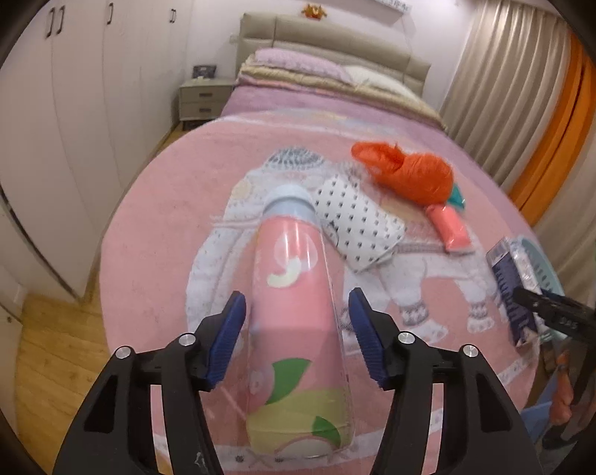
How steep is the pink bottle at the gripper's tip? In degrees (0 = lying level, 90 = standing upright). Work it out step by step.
Ends: upper (293, 196); lower (297, 460)
Axis, lower to upper (right, down, forward): (-0.02, -0.71, 0.71)
Up: (0.18, -0.63, -0.76)
Result: 6 degrees

